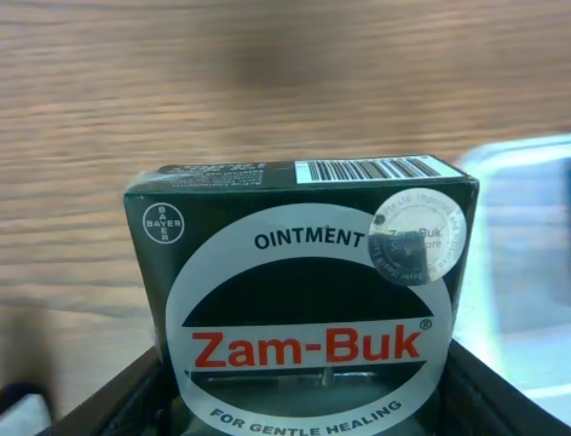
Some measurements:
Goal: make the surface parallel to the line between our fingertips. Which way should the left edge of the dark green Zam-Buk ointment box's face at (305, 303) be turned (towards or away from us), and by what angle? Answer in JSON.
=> {"turn": "away", "degrees": 1}
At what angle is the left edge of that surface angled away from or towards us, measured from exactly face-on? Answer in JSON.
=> {"direction": "towards", "degrees": 3}
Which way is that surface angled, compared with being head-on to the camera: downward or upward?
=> down
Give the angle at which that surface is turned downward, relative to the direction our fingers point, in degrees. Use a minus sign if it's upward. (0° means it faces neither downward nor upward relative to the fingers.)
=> -9
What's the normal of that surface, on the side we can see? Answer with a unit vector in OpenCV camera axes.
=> (0.00, 0.29, -0.96)
